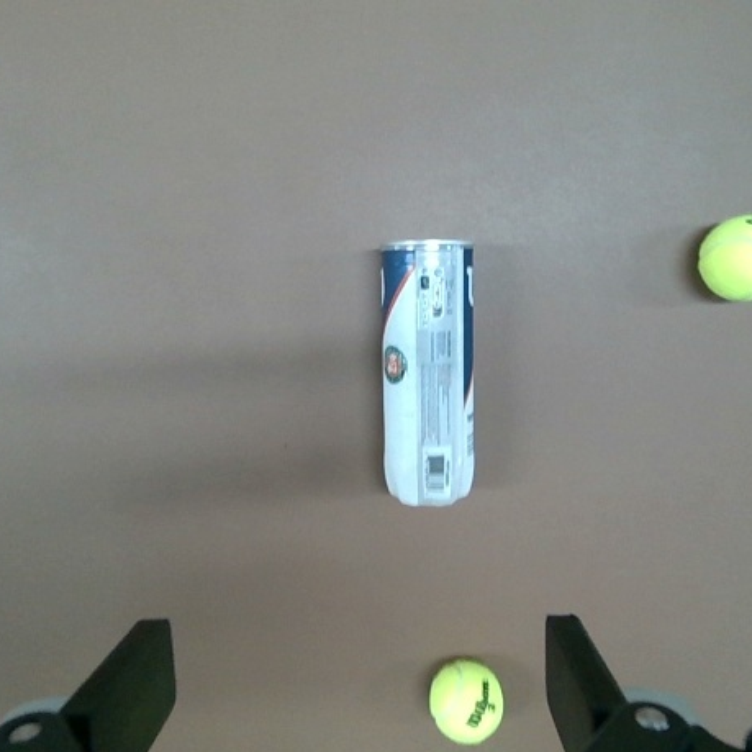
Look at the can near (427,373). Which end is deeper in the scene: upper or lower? lower
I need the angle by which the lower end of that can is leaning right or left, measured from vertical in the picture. 0 degrees
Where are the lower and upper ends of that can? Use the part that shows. (427,505) and (427,240)
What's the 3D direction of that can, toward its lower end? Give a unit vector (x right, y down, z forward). (0.01, 0.99, 0.14)
